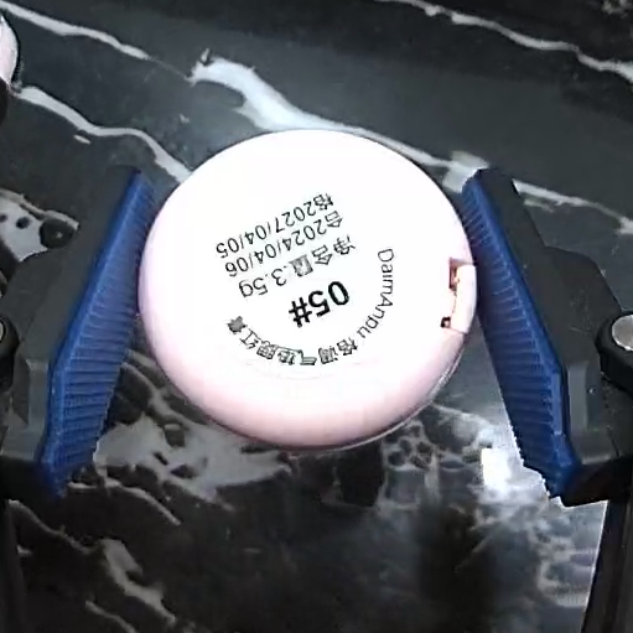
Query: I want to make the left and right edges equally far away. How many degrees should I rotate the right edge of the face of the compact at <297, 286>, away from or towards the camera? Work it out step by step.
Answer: Normal (right, down, forward): [-0.09, -0.22, -0.97]
Result: turn it 7 degrees away from the camera
